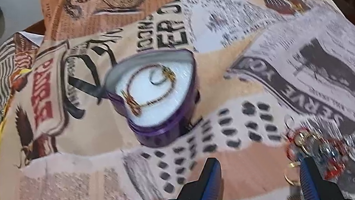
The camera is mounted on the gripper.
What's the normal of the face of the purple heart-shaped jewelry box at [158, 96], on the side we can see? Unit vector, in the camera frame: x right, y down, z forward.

(-0.20, -0.62, -0.76)

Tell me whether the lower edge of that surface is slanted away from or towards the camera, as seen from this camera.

towards the camera

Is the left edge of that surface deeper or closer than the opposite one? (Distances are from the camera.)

deeper

